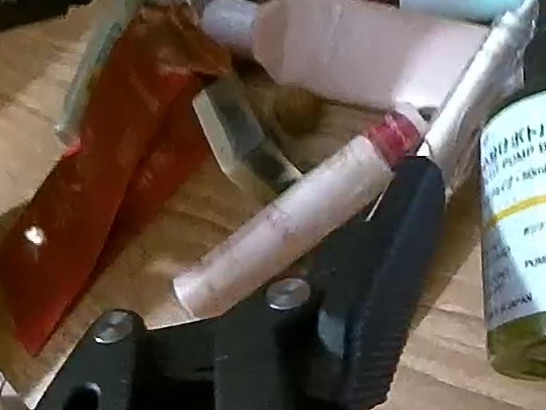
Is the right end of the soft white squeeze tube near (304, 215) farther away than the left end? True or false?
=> False
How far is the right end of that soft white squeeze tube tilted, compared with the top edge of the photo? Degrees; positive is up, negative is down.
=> 39
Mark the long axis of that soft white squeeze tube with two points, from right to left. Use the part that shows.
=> (423, 118) and (188, 311)
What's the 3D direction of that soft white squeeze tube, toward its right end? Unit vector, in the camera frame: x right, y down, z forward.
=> [0.76, -0.61, -0.22]
